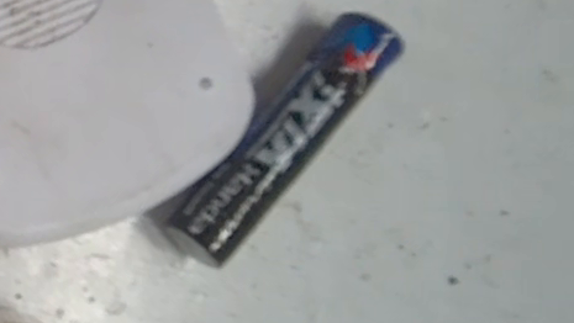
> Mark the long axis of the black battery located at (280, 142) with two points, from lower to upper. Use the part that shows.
(187, 251) and (383, 22)
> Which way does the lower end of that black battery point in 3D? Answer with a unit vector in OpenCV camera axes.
x=-0.56, y=0.75, z=-0.35
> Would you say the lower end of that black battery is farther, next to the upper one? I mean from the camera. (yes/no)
no
